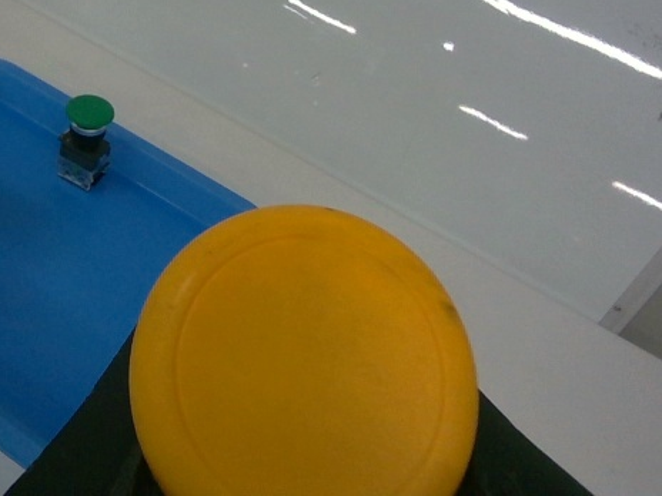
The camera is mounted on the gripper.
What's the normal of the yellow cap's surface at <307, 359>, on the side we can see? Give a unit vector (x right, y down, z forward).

(0.20, -0.26, -0.95)

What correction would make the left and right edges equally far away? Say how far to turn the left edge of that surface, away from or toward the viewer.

turn it away from the viewer by 9°

